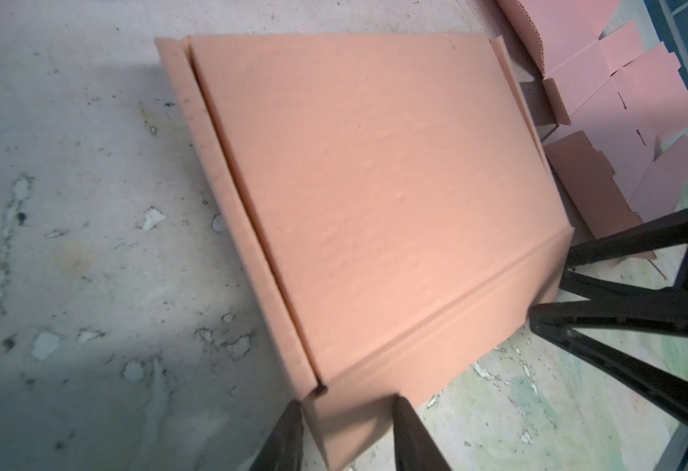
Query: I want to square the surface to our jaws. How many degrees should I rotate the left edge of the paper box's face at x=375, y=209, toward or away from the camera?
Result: turn it 22° away from the camera
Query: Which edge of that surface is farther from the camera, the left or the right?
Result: the right edge
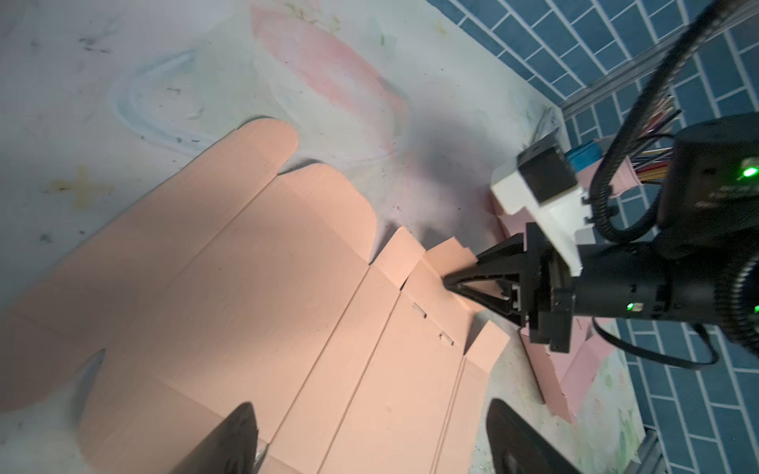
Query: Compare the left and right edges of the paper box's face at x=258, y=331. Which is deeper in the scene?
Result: the right edge
